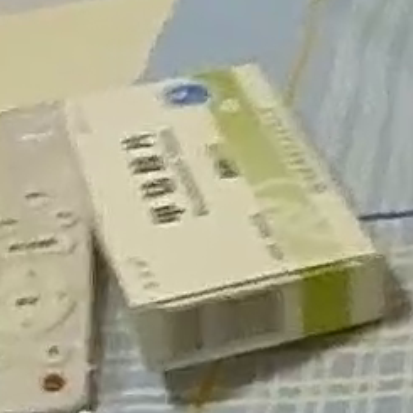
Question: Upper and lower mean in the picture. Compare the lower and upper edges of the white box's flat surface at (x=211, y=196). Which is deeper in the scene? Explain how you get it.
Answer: Normal (right, down, forward): x=-0.08, y=-0.81, z=-0.58
Result: Upper

